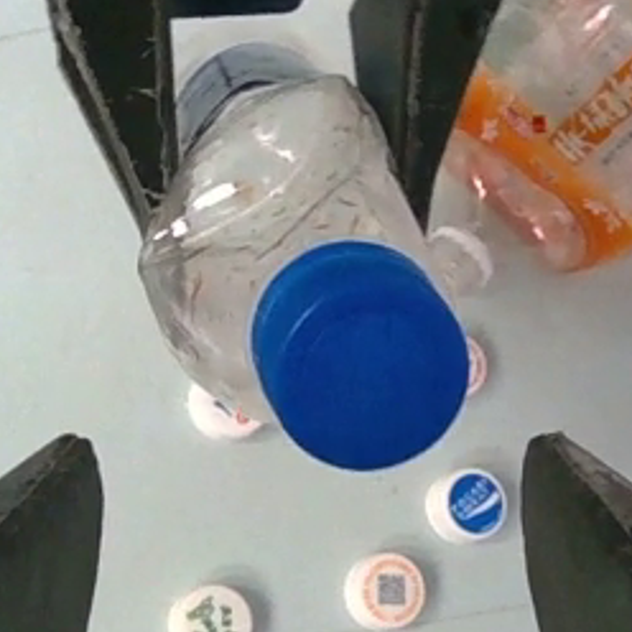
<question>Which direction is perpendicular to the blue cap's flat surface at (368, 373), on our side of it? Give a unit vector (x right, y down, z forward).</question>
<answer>(0.14, 0.24, -0.96)</answer>
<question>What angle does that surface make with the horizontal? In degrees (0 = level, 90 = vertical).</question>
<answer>32°</answer>
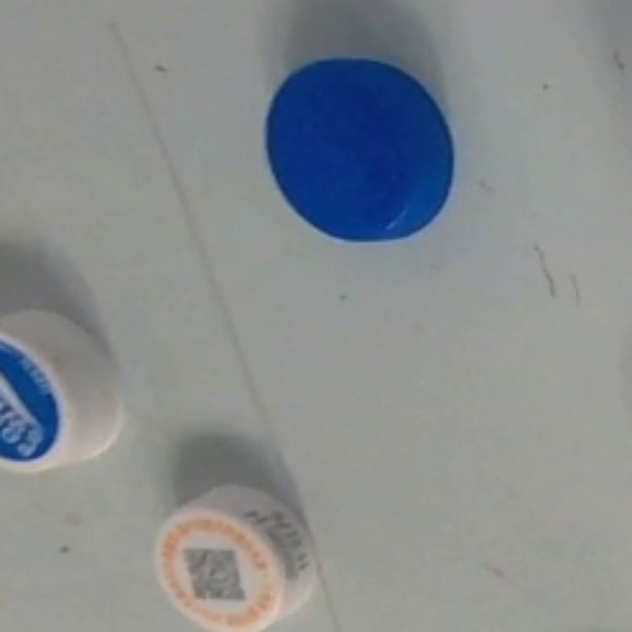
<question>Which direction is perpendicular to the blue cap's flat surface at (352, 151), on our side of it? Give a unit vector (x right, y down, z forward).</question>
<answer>(-0.38, 0.09, -0.92)</answer>
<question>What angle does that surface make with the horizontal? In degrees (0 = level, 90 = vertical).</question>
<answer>10°</answer>
